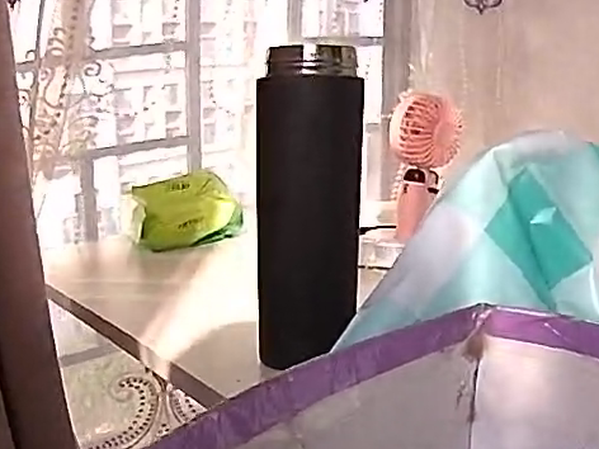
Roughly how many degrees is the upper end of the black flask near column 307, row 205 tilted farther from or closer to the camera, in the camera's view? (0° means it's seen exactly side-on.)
7° closer
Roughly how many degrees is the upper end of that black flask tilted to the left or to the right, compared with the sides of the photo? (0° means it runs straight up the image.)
0°
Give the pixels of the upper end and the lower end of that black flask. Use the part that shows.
column 308, row 43 and column 309, row 369
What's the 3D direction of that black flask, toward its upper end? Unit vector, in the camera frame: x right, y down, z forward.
(-0.02, -0.99, -0.14)
